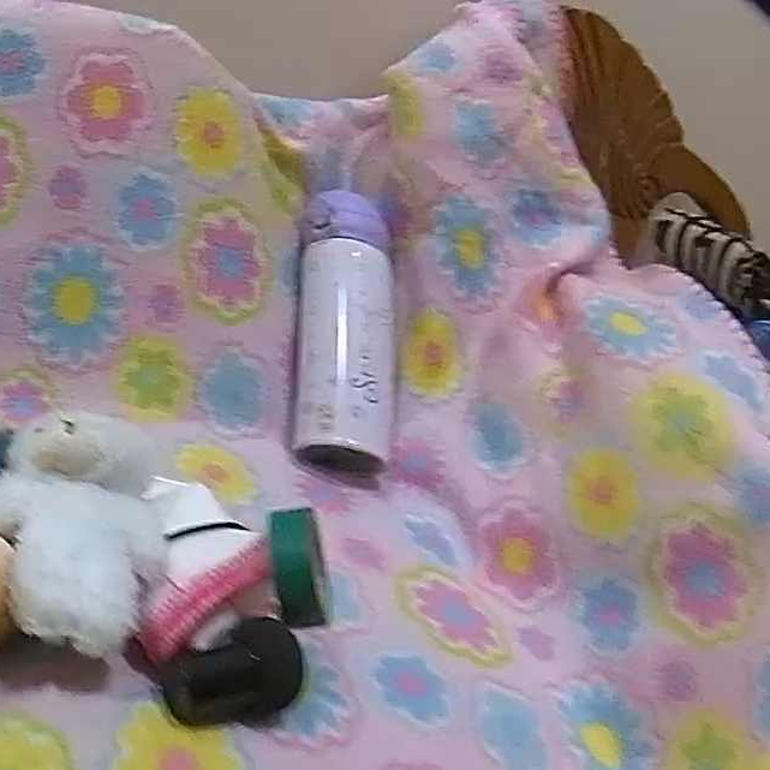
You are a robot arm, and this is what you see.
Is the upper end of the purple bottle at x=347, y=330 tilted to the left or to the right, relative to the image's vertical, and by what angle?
2 degrees to the right
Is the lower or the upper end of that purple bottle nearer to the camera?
the lower end
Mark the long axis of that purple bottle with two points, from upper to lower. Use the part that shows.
x=347, y=188 and x=339, y=472
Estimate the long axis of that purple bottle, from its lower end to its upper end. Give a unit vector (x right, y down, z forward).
(0.09, -0.92, 0.39)
